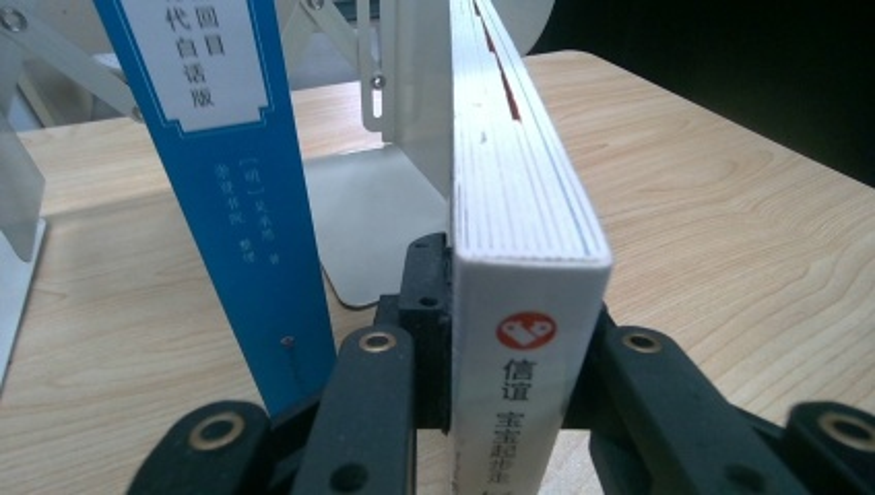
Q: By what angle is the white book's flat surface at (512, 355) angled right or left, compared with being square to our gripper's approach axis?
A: 1 degree left
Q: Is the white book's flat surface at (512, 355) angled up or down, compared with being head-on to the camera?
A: down
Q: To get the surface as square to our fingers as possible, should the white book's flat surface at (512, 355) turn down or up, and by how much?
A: turn it 17 degrees up
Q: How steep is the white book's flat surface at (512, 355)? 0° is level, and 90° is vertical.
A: 83 degrees
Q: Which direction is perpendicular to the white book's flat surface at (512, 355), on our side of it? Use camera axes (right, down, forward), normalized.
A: (-0.02, 0.57, -0.82)
